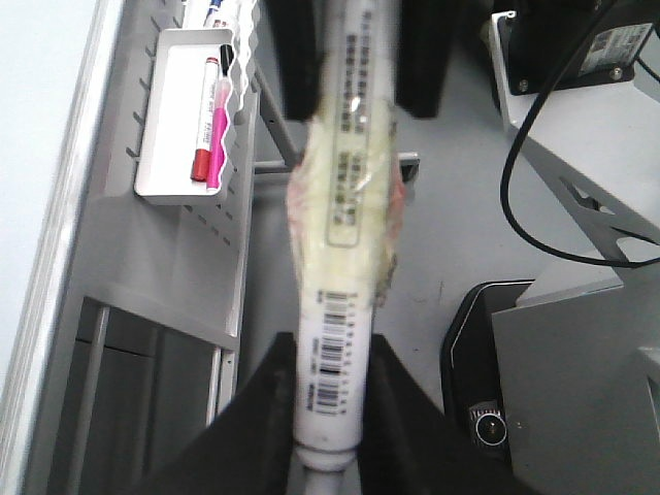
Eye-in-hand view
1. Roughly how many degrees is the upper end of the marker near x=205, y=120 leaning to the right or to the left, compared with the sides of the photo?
6° right
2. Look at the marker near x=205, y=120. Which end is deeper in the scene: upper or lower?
upper
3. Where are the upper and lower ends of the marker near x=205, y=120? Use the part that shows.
x=212, y=57 and x=199, y=181
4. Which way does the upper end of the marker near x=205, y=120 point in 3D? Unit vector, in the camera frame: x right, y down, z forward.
[0.00, -0.94, 0.34]
